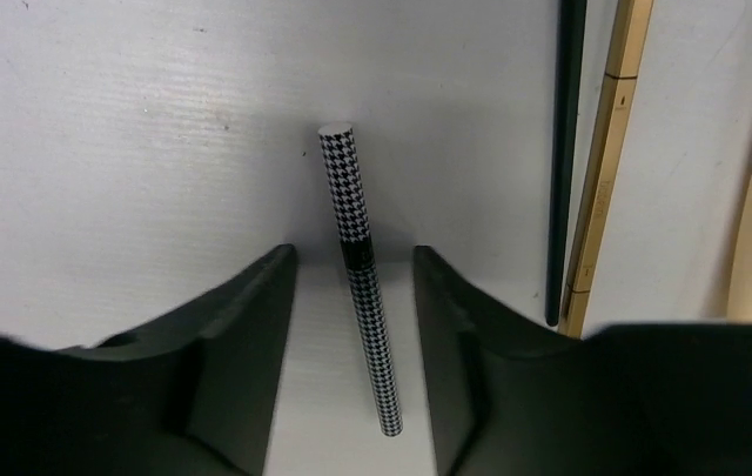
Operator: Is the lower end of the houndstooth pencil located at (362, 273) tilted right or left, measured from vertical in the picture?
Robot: right
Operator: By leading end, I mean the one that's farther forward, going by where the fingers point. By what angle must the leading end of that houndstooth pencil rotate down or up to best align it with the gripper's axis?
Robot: turn it down by 69°
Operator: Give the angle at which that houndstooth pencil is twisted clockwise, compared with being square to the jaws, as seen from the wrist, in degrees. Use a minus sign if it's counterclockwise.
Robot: -9
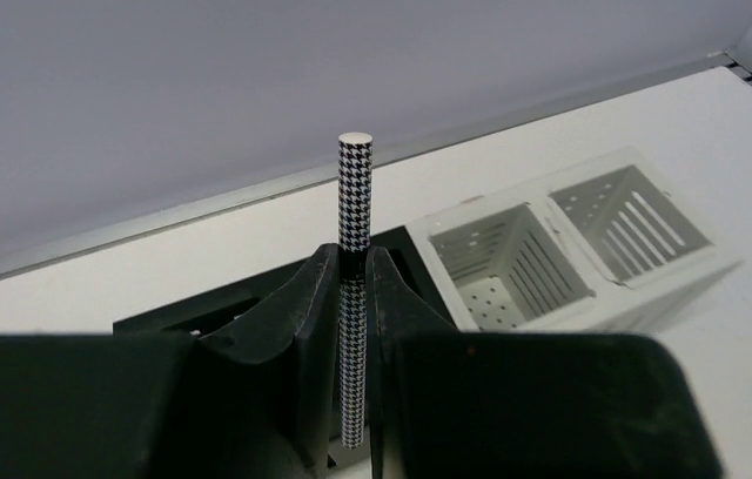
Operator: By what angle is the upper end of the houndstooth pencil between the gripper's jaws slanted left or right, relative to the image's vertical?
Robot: right by 1°
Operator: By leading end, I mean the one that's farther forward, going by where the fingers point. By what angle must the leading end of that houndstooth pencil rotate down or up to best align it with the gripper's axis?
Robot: turn it down by 65°
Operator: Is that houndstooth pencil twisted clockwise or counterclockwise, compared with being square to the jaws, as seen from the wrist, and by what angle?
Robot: clockwise by 2°
